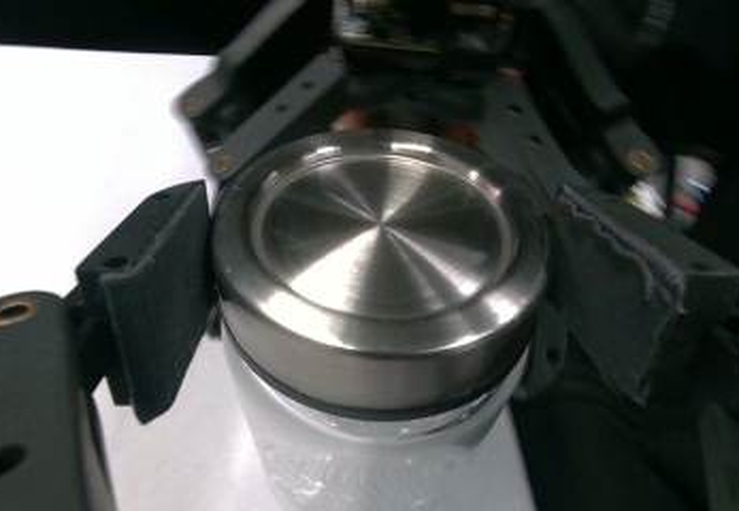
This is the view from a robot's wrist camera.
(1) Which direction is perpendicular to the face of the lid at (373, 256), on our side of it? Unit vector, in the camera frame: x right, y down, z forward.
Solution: (0.03, -0.62, -0.79)
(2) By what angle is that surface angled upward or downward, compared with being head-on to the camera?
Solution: up by 38°
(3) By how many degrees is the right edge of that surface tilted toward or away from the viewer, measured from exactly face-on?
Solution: away by 3°
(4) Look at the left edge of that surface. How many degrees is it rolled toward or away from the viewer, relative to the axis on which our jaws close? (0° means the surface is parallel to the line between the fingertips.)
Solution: 0°
